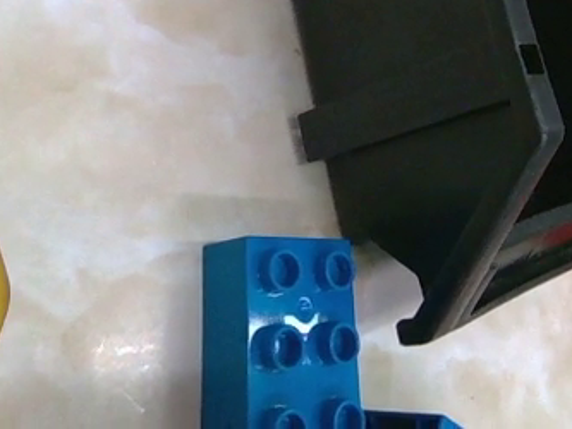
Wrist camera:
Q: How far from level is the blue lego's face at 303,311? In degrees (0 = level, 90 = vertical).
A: 1°
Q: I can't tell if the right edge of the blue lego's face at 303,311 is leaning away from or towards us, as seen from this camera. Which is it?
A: away from us
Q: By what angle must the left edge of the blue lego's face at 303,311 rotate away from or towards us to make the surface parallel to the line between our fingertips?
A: turn it away from us by 40°
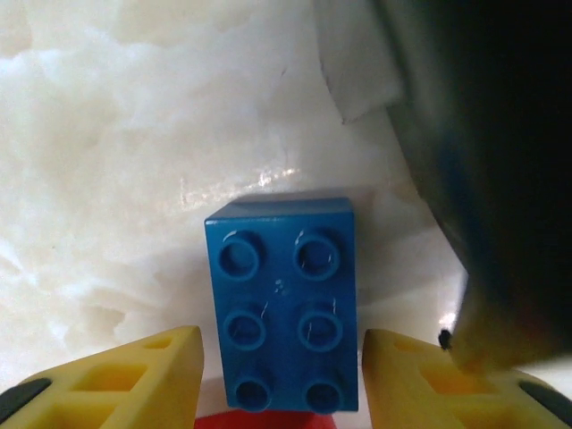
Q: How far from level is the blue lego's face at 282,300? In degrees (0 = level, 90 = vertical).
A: 1°
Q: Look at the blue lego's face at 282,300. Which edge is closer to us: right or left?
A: the right edge
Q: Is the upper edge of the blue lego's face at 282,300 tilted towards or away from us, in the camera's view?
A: towards us
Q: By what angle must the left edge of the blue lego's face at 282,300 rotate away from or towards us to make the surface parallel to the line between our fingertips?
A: turn it towards us by 9°
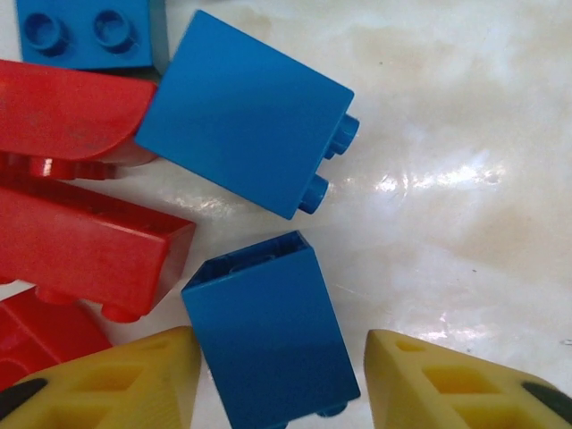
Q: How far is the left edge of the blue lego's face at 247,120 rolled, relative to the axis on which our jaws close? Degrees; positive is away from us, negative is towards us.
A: -3
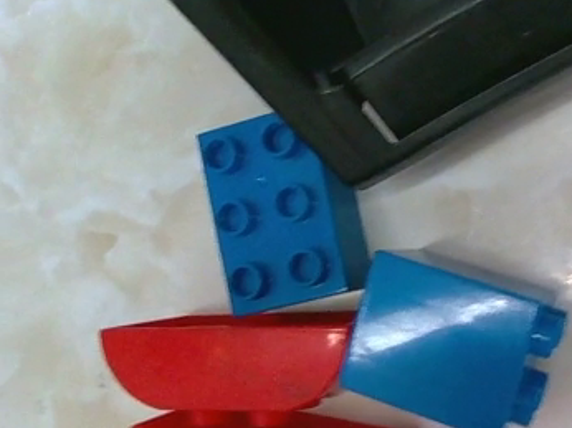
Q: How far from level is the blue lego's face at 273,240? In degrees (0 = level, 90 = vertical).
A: 1°
